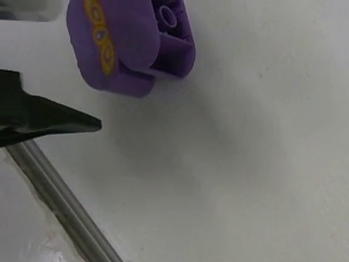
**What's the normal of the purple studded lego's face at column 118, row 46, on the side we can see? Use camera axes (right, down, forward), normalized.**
[-0.69, -0.07, -0.72]

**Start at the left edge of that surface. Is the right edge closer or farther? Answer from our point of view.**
closer

